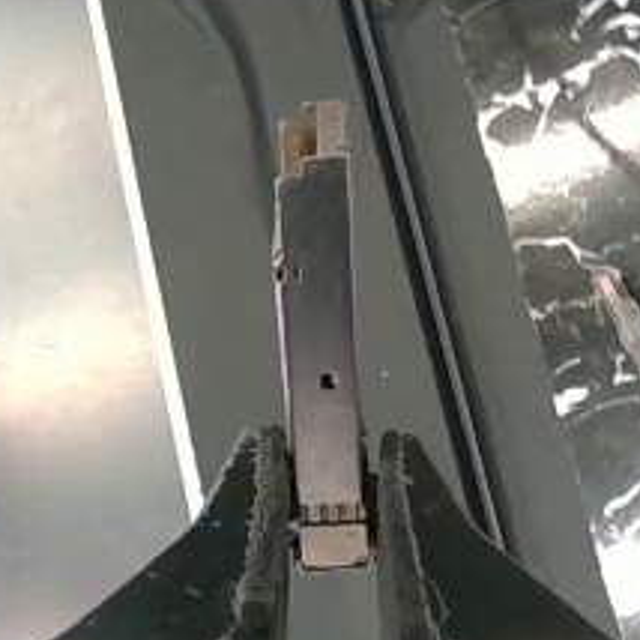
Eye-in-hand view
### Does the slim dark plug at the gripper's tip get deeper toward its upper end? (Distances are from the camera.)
nope

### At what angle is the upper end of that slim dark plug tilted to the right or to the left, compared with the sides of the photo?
3° to the left

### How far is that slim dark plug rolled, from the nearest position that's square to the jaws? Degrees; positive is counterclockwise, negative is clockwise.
2

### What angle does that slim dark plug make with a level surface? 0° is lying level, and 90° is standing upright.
29°

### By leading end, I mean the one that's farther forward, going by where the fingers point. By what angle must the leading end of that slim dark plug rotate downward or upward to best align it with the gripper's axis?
turn it 68° downward

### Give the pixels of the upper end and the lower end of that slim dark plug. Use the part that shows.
[309, 103] and [334, 570]

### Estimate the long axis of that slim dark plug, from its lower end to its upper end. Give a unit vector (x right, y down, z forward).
[-0.05, -0.88, -0.47]

